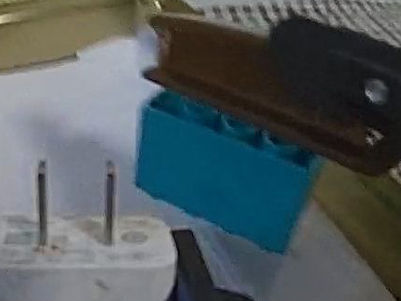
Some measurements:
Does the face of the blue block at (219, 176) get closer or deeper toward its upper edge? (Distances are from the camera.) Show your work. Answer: Normal (right, down, forward): [-0.37, 0.45, -0.82]
Result: Closer.
